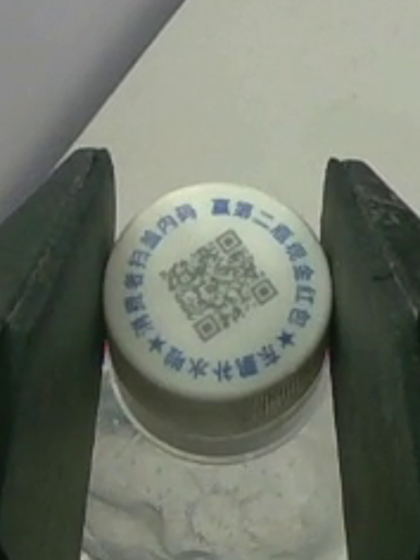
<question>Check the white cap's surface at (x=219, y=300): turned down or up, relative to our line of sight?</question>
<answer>up</answer>
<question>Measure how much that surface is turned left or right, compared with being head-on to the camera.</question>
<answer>0 deg</answer>
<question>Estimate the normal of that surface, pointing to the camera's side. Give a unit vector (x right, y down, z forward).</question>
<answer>(-0.01, -0.45, -0.89)</answer>
